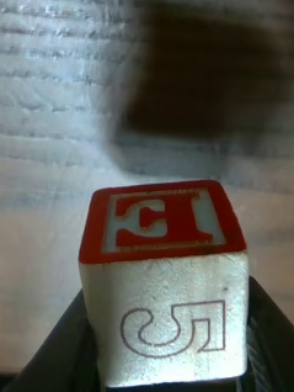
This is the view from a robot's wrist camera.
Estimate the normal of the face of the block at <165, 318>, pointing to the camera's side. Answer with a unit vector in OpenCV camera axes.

(0.01, 0.38, -0.92)

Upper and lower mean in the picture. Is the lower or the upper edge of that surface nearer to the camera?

the upper edge

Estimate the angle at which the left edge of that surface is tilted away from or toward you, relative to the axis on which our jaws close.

toward me by 2°

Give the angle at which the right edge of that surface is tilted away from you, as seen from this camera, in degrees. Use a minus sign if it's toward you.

4

